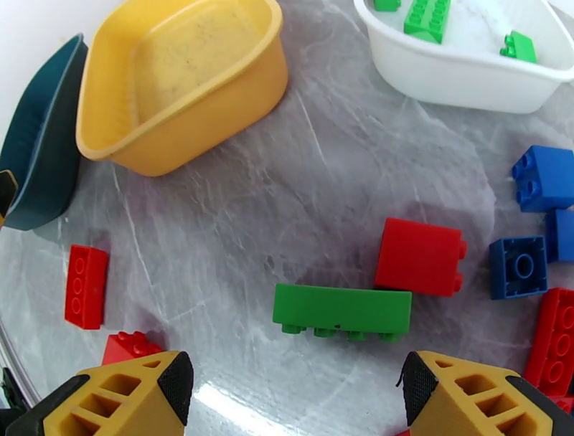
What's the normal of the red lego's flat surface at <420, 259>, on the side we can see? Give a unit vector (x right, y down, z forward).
x=-0.25, y=-0.24, z=-0.94
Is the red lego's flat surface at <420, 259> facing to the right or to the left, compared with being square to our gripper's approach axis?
Left.
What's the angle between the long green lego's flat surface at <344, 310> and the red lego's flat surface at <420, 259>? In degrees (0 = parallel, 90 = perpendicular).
1 degree.
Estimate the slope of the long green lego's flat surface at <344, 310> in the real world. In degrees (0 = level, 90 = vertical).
2 degrees.
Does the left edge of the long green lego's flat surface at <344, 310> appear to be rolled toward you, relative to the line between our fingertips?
No.
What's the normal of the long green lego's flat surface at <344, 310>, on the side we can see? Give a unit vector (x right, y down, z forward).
x=-0.26, y=-0.22, z=-0.94
